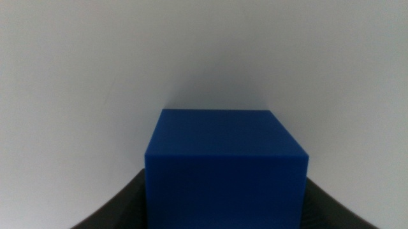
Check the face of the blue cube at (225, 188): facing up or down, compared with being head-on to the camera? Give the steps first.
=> Normal (right, down, forward): [0.03, 0.21, -0.98]
Result: down
